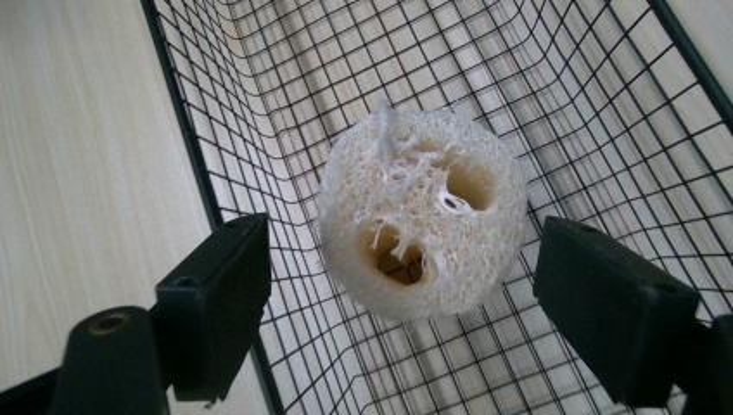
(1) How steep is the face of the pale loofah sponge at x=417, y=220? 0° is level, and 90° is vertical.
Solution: 14 degrees
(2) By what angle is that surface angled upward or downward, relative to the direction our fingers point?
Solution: upward by 15 degrees
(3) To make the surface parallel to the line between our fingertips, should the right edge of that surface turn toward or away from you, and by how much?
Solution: turn it away from me by 2 degrees
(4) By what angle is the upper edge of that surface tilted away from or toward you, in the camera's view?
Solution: toward me by 5 degrees
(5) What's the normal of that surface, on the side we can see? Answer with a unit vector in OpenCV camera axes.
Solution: [-0.02, 0.06, -1.00]
